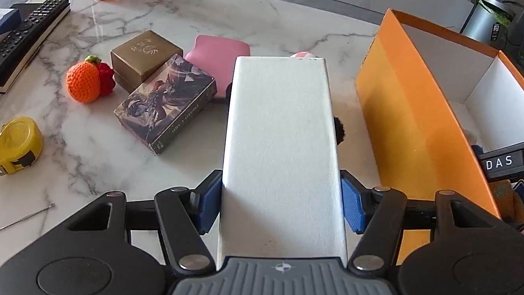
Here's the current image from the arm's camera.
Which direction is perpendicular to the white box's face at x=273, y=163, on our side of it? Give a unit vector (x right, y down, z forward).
(-0.06, -0.38, -0.92)
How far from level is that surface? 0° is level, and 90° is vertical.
20°
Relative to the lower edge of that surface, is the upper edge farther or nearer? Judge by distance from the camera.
farther
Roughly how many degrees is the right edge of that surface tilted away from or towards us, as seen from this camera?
towards by 1°
